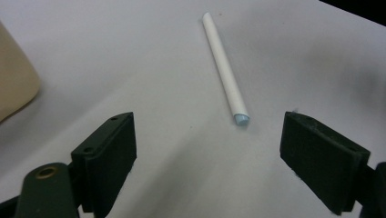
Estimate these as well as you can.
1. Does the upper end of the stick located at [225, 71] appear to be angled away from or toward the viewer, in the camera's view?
Away
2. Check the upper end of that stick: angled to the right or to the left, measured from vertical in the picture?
Left
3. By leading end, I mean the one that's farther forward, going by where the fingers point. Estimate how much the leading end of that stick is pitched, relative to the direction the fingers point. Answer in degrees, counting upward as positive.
39
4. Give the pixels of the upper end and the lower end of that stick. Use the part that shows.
[205, 13] and [244, 126]
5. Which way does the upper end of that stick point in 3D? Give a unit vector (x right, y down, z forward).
x=-0.17, y=-0.83, z=0.52
